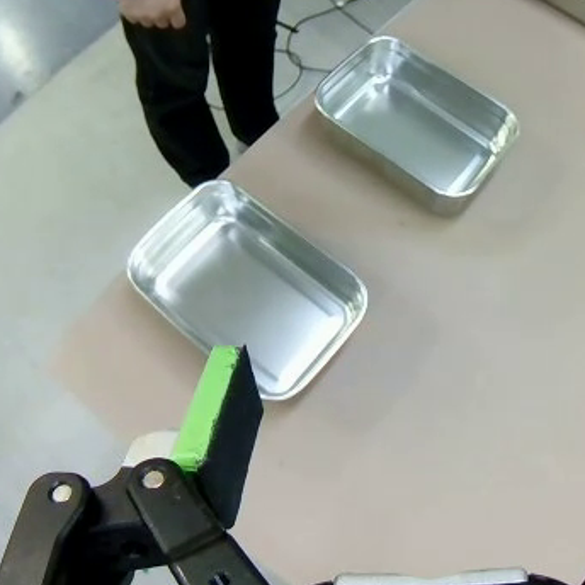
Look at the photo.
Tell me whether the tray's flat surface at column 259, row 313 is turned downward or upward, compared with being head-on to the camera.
Up

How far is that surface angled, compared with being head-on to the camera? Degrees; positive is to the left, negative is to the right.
6

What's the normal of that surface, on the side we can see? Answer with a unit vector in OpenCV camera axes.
[-0.05, -0.32, -0.95]

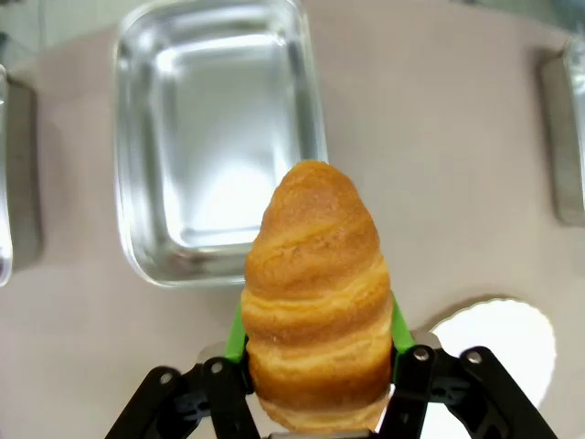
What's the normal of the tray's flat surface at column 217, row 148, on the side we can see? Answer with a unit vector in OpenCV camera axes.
[0.07, 0.12, -0.99]

